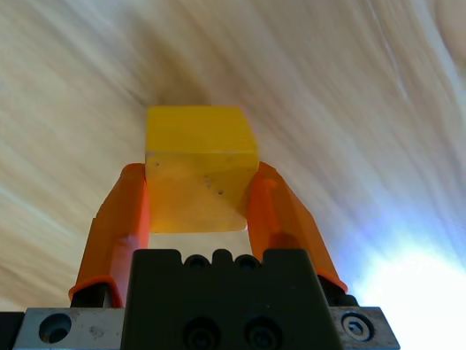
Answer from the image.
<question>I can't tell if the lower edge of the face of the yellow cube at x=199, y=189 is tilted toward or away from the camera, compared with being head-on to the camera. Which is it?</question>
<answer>Away</answer>
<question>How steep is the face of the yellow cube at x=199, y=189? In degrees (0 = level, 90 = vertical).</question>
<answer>1 degree</answer>
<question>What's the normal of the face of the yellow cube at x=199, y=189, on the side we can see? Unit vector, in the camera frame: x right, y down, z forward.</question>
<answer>[0.13, 0.62, -0.77]</answer>
